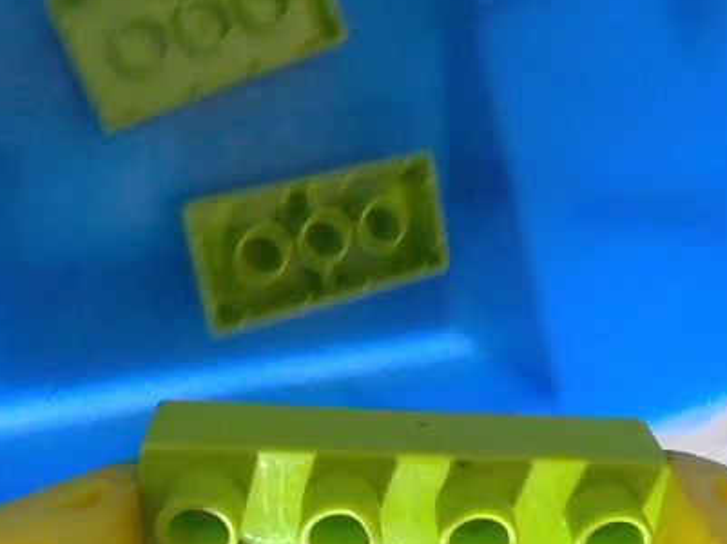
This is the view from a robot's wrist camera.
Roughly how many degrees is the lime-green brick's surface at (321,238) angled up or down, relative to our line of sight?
4 degrees down.
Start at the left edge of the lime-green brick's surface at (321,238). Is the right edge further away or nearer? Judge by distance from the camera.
Further away.
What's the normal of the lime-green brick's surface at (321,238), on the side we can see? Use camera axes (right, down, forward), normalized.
[0.32, 0.10, -0.94]
